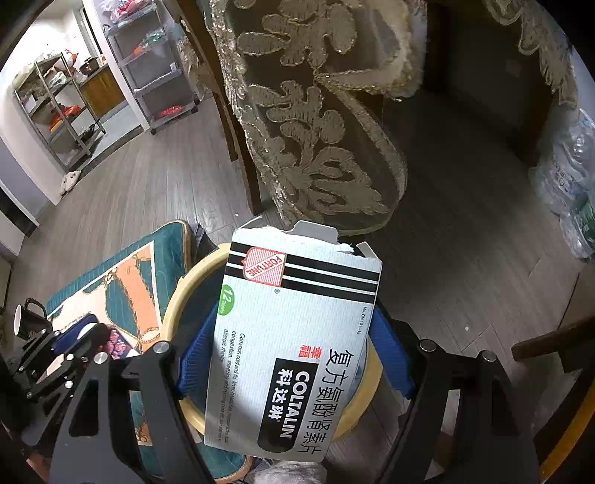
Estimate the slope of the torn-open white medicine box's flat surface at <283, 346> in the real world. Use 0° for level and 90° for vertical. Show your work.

Normal (right, down, forward): [0.10, -0.13, -0.99]
Up: [-0.14, -0.50, -0.86]
Result: 27°

